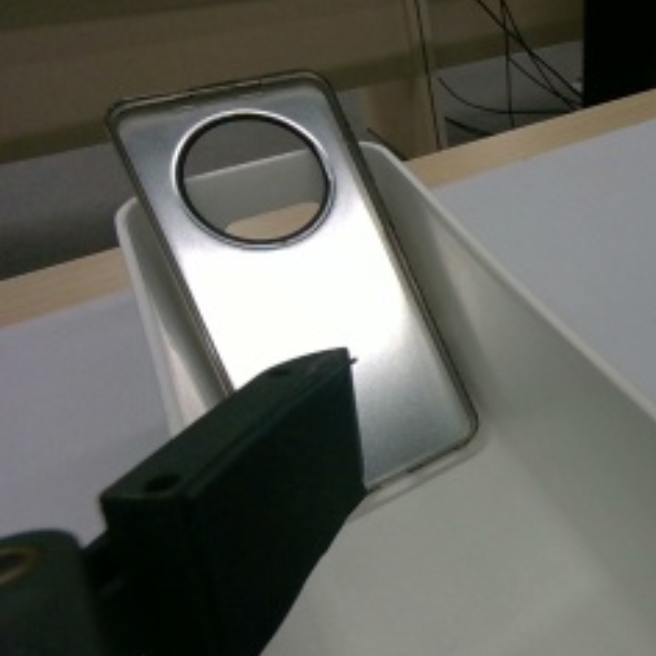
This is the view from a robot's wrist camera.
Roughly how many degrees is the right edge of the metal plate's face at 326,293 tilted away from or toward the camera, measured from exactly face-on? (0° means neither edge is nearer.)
2 degrees toward
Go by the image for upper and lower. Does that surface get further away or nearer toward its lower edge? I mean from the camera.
nearer
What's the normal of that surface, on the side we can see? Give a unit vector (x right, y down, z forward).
[-0.03, -0.21, -0.98]
